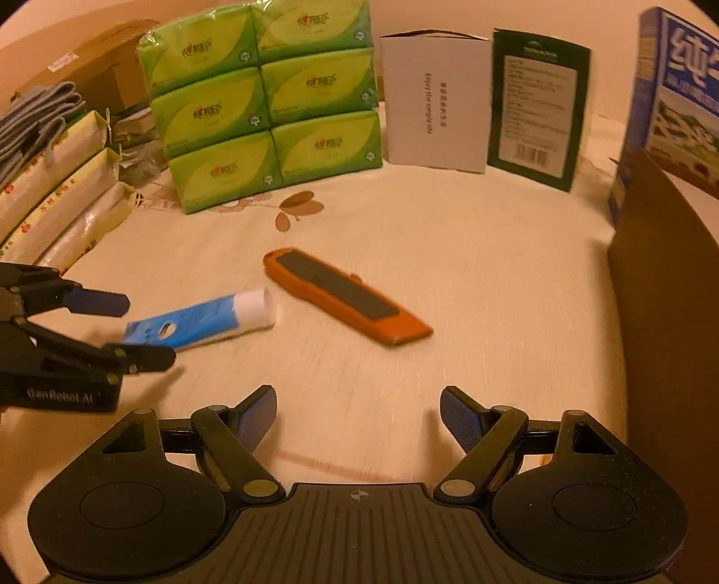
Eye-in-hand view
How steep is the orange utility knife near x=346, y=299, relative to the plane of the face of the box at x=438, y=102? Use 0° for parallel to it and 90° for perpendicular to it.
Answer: 21°.
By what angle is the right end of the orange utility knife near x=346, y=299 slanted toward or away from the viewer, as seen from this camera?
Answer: 31° toward.
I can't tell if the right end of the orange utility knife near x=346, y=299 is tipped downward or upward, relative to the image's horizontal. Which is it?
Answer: Down.
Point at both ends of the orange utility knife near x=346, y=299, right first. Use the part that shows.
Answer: x=426, y=344 and x=265, y=254
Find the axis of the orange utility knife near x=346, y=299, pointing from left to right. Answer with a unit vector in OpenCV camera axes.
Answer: x=0.79, y=0.42, z=-0.46
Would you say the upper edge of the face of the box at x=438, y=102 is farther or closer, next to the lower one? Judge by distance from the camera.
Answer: Closer.
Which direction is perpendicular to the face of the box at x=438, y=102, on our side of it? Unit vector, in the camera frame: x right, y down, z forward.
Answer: x=-0.30, y=0.66, z=-0.69
